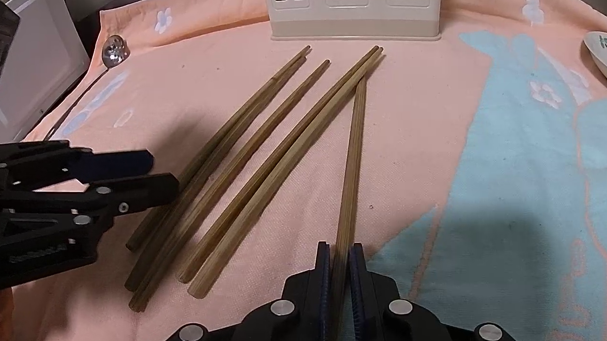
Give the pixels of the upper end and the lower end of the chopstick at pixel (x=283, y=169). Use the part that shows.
(x=382, y=48) and (x=192, y=295)

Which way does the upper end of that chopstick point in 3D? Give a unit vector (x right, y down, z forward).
x=0.50, y=-0.69, z=0.51

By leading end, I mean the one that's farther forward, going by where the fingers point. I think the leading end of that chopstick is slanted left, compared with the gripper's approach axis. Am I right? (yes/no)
No.

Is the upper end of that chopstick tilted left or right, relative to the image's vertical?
Right.

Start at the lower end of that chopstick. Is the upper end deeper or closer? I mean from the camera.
Deeper.

